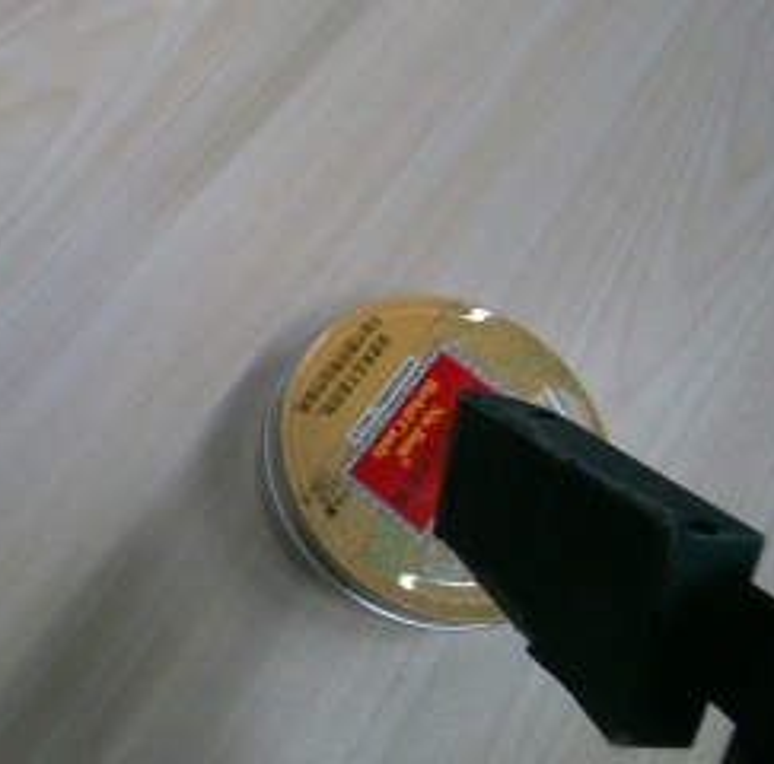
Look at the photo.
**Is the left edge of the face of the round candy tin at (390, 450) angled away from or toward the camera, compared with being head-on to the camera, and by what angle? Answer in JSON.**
{"direction": "toward", "degrees": 24}

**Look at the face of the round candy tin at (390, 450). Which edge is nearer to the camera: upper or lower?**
Lower.

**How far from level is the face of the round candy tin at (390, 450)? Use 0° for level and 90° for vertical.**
1°.

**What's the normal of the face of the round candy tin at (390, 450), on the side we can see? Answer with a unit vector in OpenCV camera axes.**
(0.38, -0.34, -0.86)

